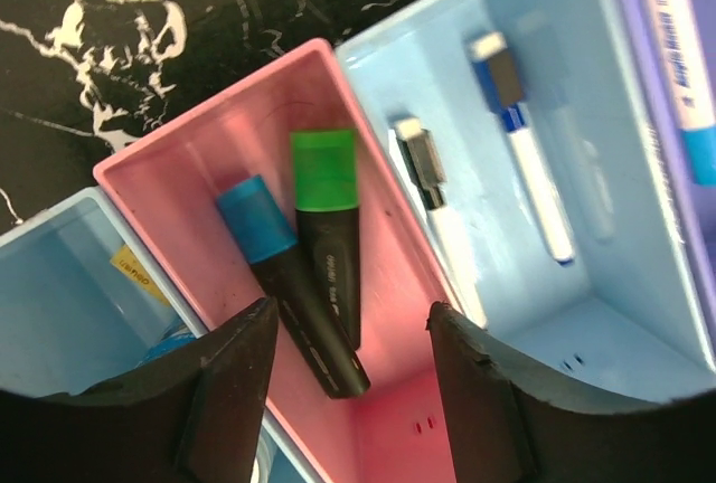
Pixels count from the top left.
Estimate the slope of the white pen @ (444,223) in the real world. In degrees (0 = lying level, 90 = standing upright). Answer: 6 deg
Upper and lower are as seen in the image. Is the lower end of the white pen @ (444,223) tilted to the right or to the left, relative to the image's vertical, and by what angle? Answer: 20 deg right
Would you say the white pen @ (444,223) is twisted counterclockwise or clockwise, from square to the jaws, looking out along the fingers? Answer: CCW
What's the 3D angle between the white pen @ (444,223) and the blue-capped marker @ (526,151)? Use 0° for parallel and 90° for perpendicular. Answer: 6 deg
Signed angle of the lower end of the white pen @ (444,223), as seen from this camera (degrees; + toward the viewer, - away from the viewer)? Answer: -26
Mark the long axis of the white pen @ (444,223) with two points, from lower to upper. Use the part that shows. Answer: (482,328) and (405,118)
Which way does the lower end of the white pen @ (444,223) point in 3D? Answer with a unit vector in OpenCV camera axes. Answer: (0.39, 0.84, 0.38)
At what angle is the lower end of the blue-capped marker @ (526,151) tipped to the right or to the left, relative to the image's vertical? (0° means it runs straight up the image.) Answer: 21 deg right
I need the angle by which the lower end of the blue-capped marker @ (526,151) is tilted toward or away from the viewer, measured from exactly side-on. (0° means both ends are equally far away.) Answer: 22 deg away
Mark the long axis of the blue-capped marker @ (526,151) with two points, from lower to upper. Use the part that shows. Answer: (569,262) and (481,37)
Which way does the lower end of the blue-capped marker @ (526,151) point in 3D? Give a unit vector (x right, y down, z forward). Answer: (0.49, 0.80, 0.36)
